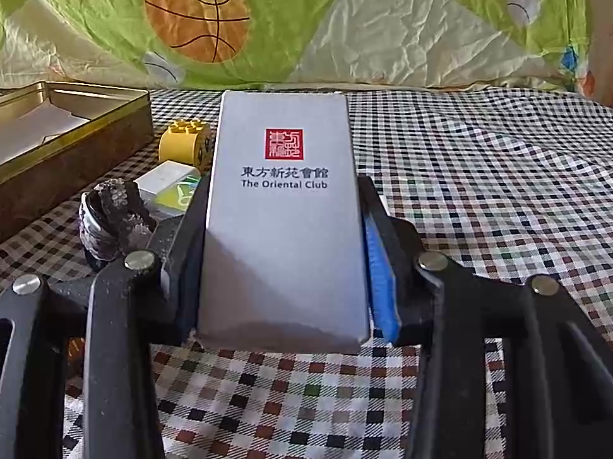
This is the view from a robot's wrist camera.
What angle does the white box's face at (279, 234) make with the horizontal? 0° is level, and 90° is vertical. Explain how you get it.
Normal (right, down, forward): x=0.04, y=-0.34, z=-0.94
Up: x=0.01, y=-0.81, z=-0.59
Result: 34°.
